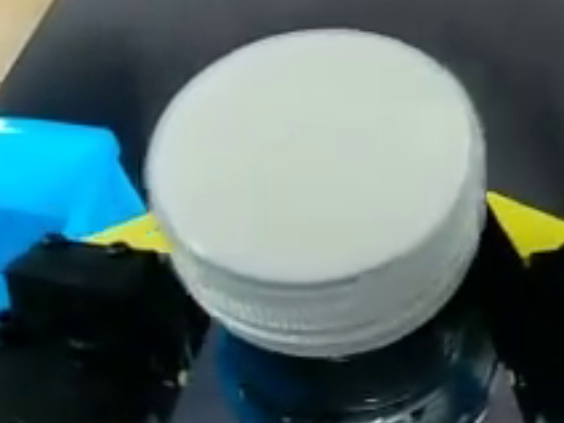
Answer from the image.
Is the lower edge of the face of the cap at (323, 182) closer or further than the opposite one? closer
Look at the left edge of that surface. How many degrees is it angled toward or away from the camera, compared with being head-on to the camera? away by 3 degrees
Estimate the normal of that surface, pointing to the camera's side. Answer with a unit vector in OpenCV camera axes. x=-0.11, y=-0.41, z=-0.90
